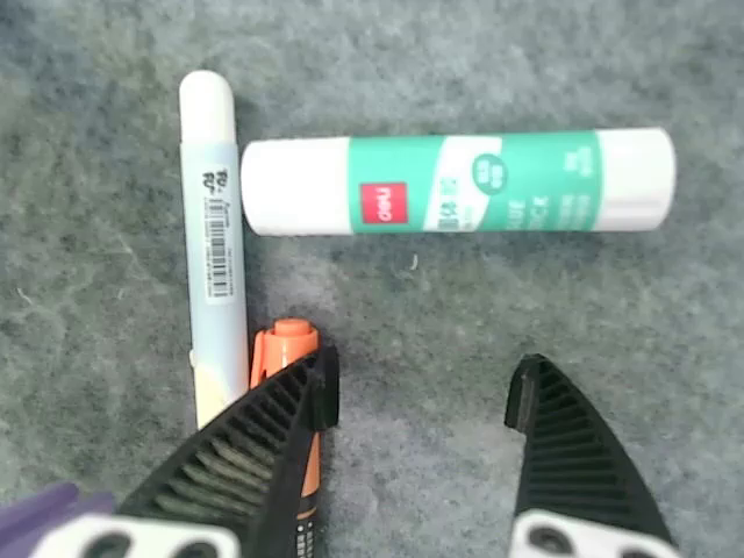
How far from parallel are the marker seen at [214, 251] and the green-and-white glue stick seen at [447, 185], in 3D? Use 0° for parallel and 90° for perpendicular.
89°

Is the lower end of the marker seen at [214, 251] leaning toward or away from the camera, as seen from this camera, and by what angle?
Away from the camera by 5°

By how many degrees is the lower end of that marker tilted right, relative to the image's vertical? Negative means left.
3

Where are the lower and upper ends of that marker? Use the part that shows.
[222, 424] and [206, 71]

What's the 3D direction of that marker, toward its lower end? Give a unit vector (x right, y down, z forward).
[0.01, 0.99, 0.13]

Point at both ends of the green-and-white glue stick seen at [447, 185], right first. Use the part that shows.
[675, 180] and [242, 189]

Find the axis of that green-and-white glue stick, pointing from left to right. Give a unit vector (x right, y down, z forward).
[0.99, 0.00, -0.14]

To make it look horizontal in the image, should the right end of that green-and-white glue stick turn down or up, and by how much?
Turn it down by 1°

